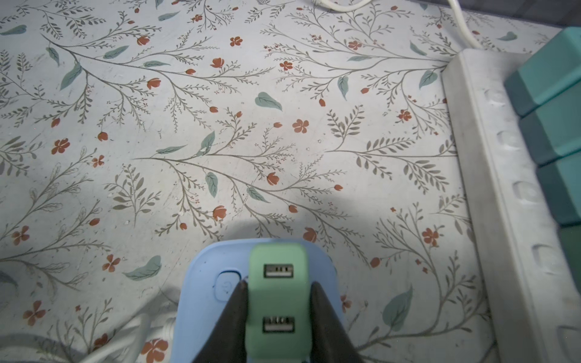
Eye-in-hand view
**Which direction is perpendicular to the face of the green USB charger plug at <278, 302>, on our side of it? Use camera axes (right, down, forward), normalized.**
[0.05, -0.40, -0.91]

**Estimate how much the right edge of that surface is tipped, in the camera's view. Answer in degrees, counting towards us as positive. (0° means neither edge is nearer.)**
0

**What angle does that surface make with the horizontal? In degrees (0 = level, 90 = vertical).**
1°

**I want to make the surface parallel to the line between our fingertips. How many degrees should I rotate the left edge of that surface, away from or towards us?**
turn it 1° towards us

